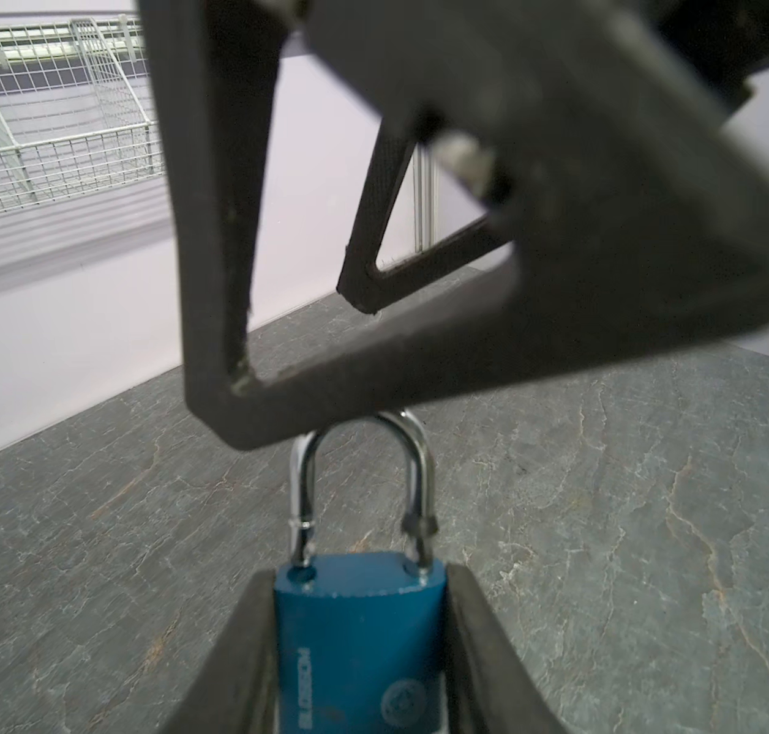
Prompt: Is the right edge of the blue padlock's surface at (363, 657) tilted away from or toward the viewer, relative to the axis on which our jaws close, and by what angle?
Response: 0°

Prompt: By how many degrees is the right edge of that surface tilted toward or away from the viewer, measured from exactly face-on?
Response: 3° away

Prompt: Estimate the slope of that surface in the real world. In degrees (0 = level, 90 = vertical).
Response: 58°

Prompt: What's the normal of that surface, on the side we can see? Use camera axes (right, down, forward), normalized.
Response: [0.10, 0.05, -0.99]

